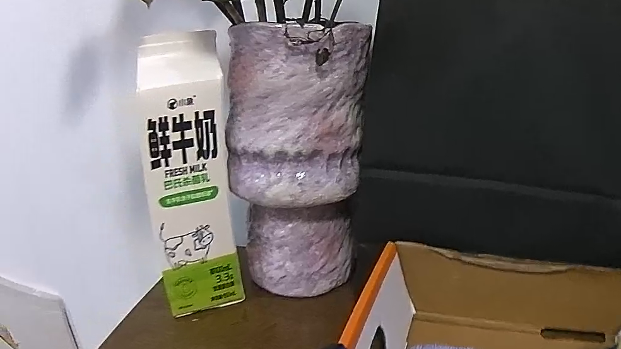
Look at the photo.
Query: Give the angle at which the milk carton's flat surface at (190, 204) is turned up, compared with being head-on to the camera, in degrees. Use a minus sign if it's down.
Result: -18
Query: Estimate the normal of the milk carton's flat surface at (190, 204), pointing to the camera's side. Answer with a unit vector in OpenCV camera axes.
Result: [0.34, 0.27, -0.90]
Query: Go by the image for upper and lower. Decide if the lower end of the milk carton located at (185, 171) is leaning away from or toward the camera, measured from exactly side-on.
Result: away
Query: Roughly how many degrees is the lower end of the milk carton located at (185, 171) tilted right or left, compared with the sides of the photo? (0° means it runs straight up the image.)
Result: 5° right
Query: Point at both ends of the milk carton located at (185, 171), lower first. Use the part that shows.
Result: (207, 309) and (182, 31)
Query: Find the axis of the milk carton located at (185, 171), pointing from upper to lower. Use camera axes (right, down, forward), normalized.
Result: [0.03, 0.96, 0.26]
